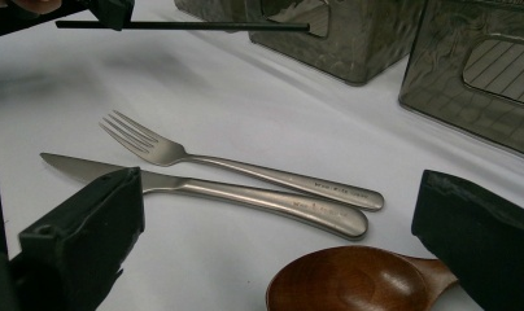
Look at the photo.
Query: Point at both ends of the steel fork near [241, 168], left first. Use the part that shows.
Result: [96, 133] and [384, 202]
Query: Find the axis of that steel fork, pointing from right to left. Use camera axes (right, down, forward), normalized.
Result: [-0.92, -0.20, 0.33]
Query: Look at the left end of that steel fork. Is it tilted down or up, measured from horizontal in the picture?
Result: up
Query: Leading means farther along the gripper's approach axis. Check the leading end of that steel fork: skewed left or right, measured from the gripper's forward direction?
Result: left
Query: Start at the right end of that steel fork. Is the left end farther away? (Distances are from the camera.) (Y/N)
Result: Y
